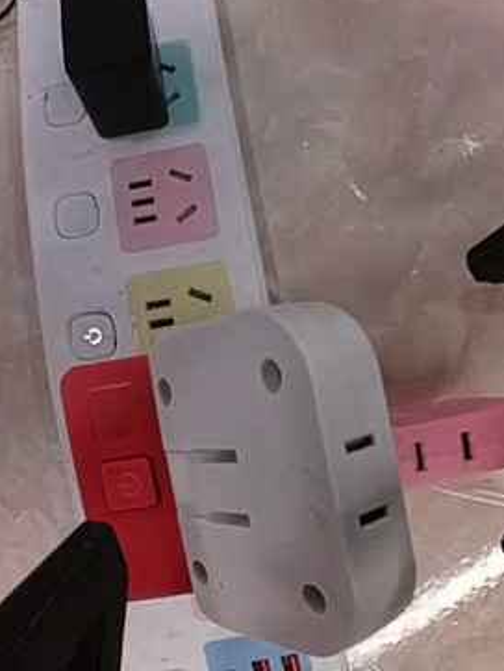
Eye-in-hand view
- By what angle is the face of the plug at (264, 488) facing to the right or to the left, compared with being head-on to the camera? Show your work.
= Normal (right, down, forward): x=-0.77, y=0.15, z=-0.62
Result: 53° left
